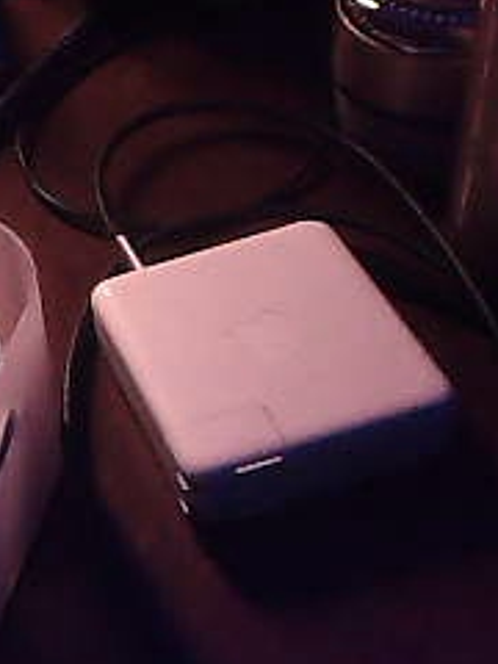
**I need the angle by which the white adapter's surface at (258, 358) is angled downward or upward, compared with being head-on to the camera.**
upward by 37 deg

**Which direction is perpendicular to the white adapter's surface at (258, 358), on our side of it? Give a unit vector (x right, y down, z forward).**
(0.04, -0.61, -0.79)

